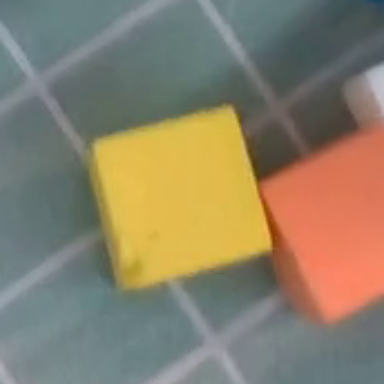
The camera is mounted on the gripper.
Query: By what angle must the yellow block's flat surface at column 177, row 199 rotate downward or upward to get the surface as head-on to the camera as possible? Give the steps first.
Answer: Normal (right, down, forward): (0.06, -0.08, -1.00)
Result: Turn it down by 4 deg.
